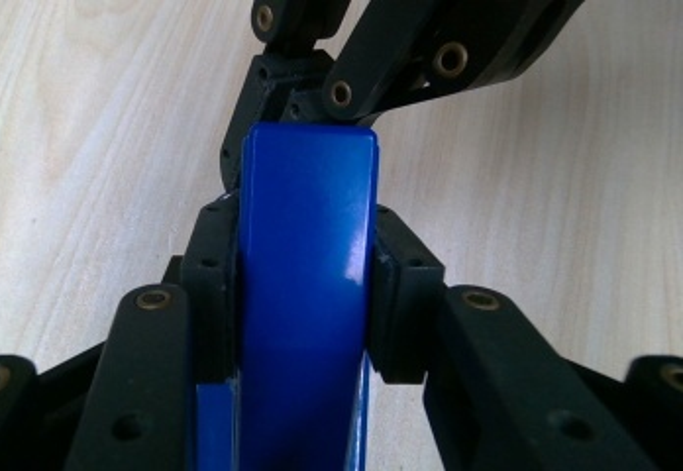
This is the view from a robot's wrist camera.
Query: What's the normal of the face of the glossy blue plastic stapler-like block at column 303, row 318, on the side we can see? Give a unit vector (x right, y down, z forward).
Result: x=0.17, y=0.13, z=-0.98
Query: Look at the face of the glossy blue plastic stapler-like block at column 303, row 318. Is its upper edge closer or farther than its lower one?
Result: Closer.
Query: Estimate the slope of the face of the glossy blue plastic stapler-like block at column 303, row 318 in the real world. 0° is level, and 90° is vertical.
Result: 22°.
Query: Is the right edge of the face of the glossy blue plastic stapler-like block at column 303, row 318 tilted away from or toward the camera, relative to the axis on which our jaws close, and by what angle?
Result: 0°.
